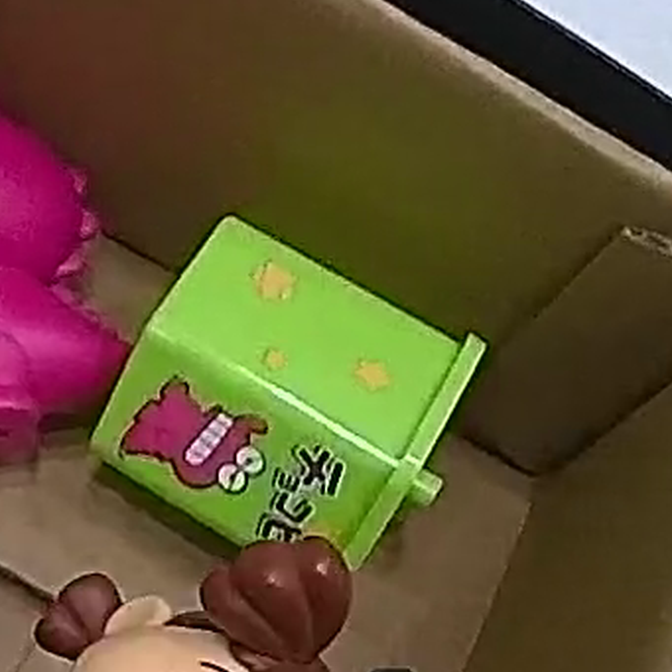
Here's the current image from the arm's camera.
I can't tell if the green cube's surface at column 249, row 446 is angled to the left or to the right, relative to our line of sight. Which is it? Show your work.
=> Normal (right, down, forward): x=-0.23, y=0.37, z=-0.90
Result: To the left.
